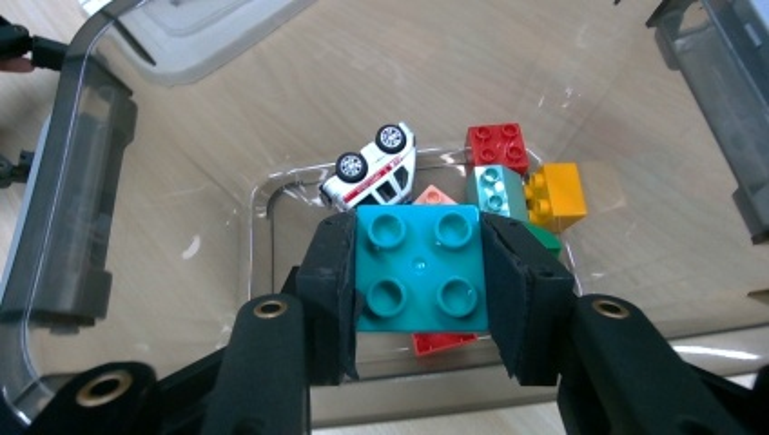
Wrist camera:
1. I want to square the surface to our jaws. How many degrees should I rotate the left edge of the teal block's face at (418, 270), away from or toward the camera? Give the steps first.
Normal (right, down, forward): (-0.05, -0.39, -0.92)
Line between the fingertips: (1.00, 0.01, 0.01)
Result: Turn it 3° toward the camera.
